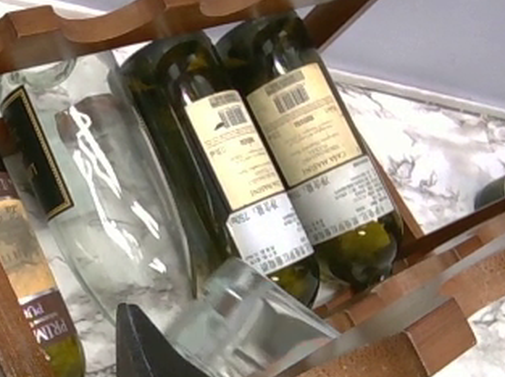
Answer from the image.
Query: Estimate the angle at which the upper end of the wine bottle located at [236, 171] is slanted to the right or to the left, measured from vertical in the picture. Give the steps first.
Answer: Ends: upper [170, 37]; lower [302, 307]
Result: to the left by 26 degrees
